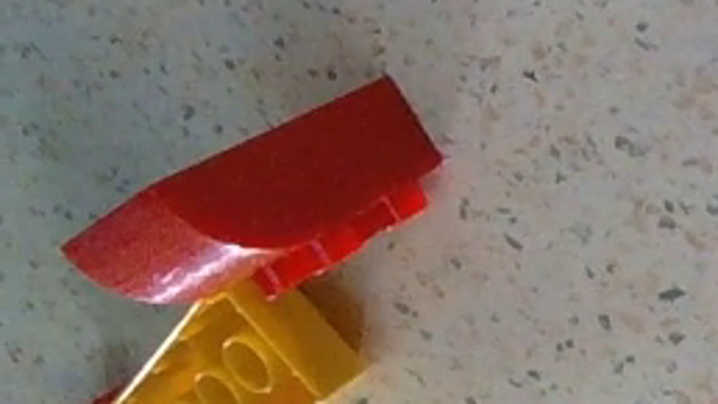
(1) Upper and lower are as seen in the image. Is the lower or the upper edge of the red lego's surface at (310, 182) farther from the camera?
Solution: the upper edge
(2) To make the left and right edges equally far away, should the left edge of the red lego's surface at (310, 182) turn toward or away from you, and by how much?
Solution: turn it 27 degrees away from me
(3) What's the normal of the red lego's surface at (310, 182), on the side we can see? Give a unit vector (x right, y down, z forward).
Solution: (0.45, -0.33, -0.83)
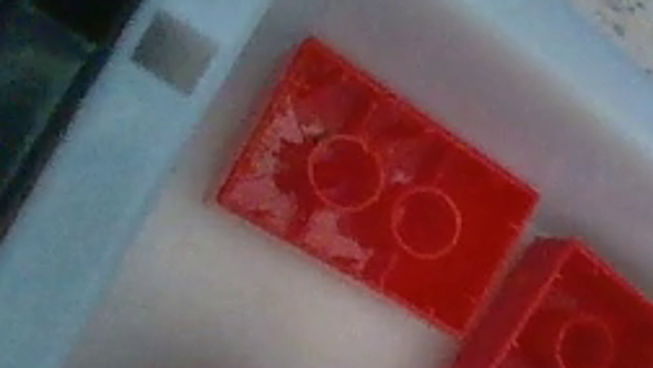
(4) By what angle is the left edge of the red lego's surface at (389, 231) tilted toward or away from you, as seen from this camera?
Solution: 7 degrees toward me
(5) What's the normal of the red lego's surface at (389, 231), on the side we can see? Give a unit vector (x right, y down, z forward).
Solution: (0.07, 0.05, -1.00)
